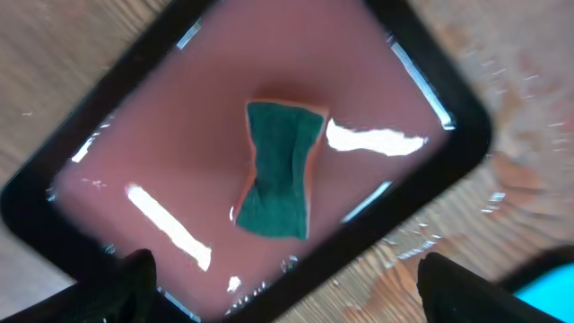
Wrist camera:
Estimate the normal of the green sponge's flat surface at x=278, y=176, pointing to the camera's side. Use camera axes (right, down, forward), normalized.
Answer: (-0.06, 0.33, -0.94)
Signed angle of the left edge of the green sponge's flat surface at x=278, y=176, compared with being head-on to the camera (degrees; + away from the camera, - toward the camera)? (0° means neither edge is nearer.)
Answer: 5
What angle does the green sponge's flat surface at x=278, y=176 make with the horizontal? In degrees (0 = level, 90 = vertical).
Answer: 6 degrees
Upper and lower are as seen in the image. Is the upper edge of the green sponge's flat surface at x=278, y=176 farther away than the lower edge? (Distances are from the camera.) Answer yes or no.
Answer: no
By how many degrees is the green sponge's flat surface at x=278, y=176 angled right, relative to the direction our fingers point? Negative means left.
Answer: -3
